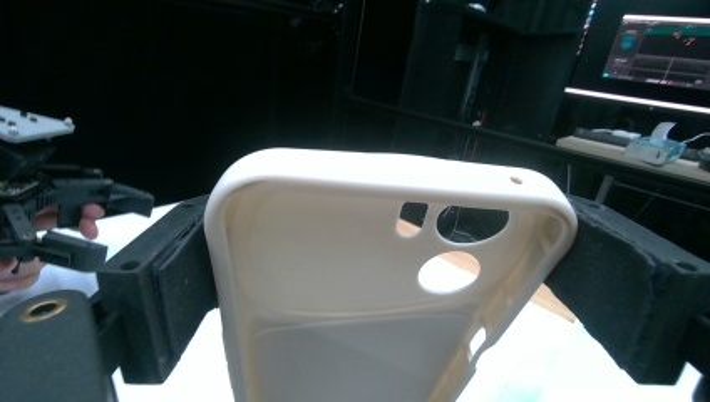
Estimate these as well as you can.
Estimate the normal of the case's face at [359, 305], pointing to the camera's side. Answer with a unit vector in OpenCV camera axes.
[0.12, 0.48, -0.87]

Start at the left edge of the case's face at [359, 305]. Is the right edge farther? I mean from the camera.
Yes

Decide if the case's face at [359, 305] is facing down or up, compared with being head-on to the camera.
Down

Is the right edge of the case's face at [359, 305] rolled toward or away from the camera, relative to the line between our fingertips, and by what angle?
Away from the camera by 7°

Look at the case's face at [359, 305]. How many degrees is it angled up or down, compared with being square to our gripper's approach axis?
Down by 11°

